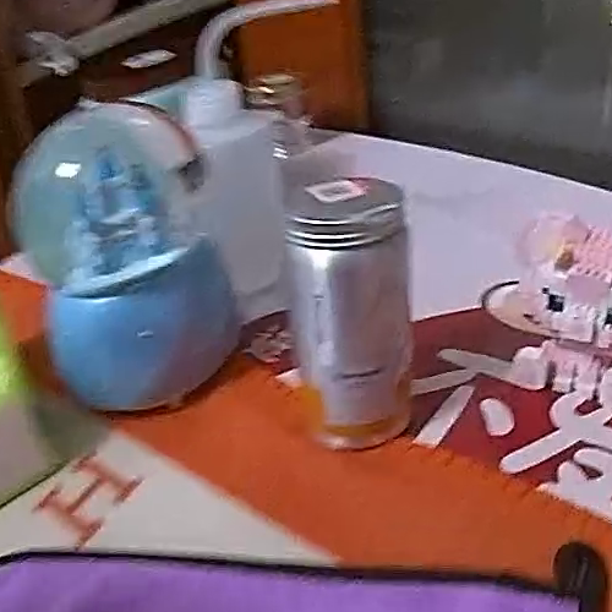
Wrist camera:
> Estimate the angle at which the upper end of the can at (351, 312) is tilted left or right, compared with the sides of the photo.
6° left
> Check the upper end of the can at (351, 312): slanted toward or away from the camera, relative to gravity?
away
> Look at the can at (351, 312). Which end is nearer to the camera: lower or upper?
upper
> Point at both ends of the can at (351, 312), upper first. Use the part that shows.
(337, 178) and (367, 447)
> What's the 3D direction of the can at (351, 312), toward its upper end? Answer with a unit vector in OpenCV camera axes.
(-0.15, -0.90, -0.42)
